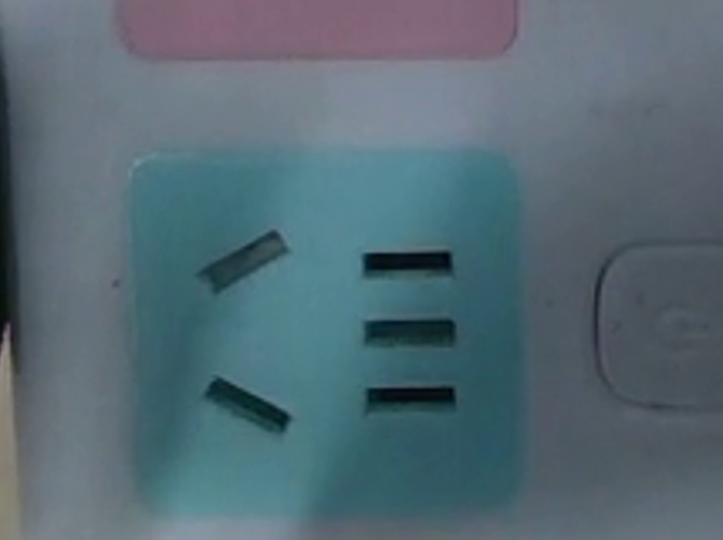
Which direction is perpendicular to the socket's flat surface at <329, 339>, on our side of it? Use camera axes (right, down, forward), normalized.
(-0.12, 0.47, -0.88)
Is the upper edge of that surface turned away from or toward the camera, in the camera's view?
Toward.
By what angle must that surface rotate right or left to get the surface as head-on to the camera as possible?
Turn it 9° right.
